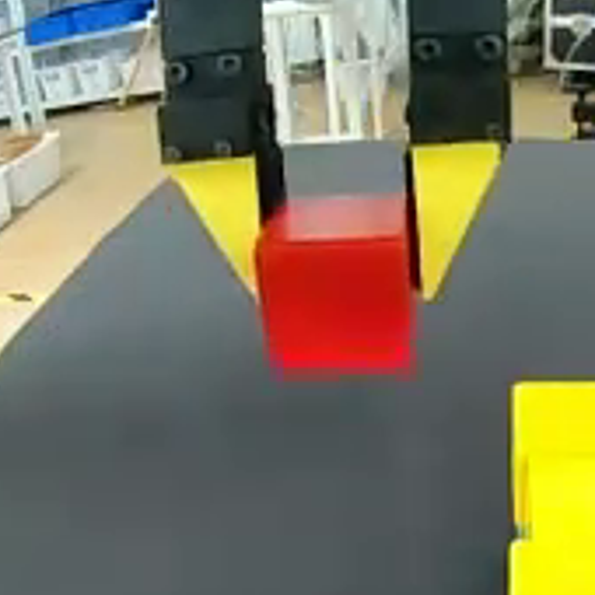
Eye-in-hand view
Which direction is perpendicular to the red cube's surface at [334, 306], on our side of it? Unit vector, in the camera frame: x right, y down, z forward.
(-0.19, 0.38, -0.91)

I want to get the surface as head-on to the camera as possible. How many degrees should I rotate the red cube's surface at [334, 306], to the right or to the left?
turn it to the right by 9 degrees

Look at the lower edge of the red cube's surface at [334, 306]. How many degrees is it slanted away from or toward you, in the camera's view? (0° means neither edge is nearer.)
away from me by 23 degrees

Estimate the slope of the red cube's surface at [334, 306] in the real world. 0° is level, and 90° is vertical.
83 degrees

